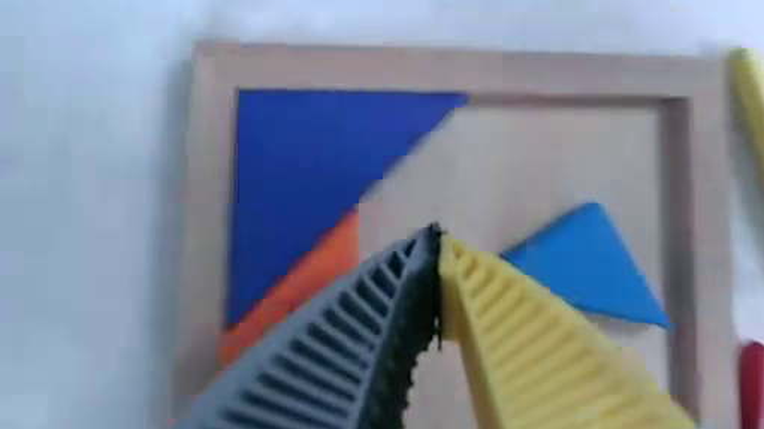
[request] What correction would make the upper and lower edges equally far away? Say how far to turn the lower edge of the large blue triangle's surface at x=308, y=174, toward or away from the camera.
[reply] turn it 5 degrees away from the camera
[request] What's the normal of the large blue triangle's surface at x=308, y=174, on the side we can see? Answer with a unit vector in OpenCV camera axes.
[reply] x=0.08, y=-0.02, z=-1.00
